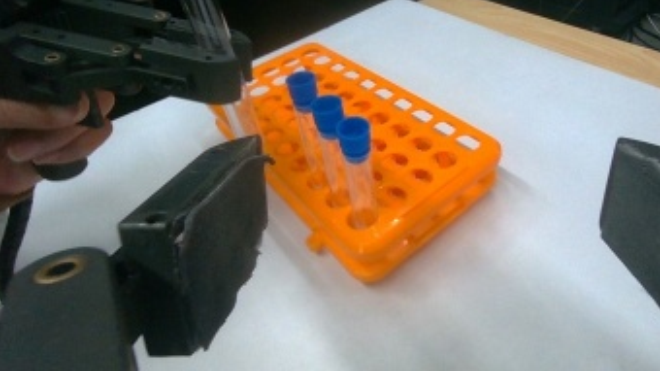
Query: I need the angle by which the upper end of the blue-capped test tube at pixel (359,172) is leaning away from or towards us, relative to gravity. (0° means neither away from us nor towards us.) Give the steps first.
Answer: Ends: upper (353,117); lower (365,228)
Axis, lower to upper (right, down, forward): (-0.13, -0.66, -0.74)
Up: (-0.22, -0.69, -0.69)
Result: 4 deg towards
